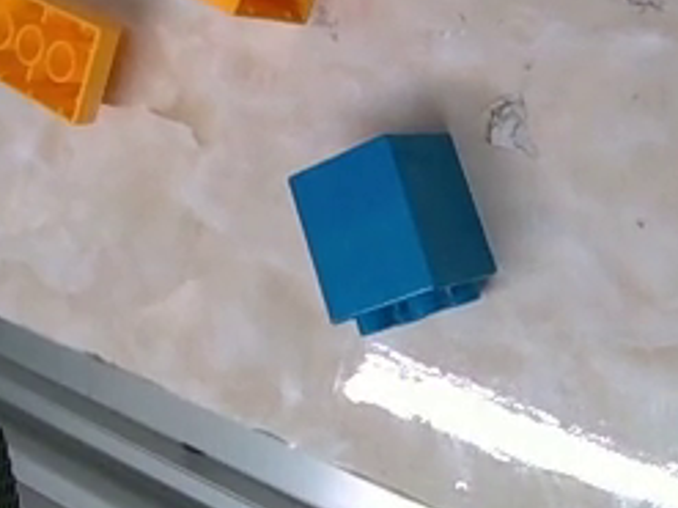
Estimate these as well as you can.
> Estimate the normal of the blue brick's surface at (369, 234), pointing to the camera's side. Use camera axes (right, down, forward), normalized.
[-0.58, 0.09, -0.81]
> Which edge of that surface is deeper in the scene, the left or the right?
The left edge.
